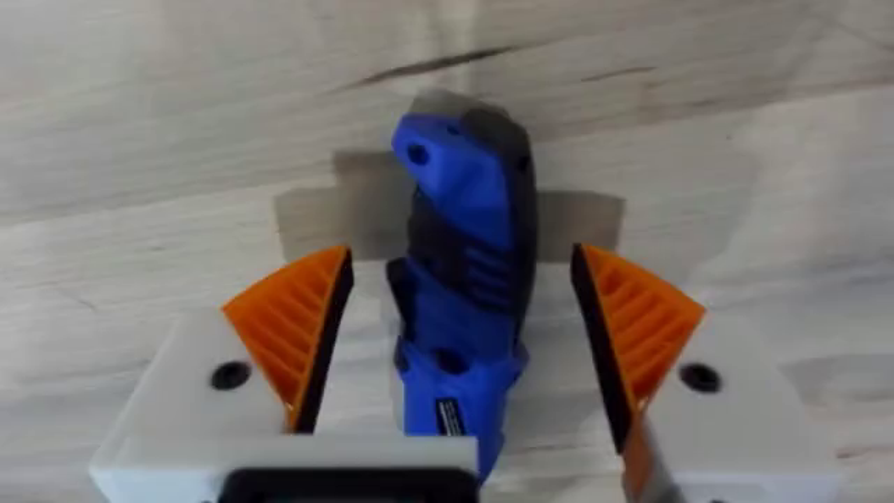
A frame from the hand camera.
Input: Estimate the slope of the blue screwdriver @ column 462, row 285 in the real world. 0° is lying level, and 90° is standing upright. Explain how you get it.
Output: Ends: upper column 472, row 102; lower column 451, row 479
Axis, lower to upper (right, down, forward): (0.03, -0.87, -0.50)
Up: (0.01, 0.56, -0.83)
Result: 4 degrees
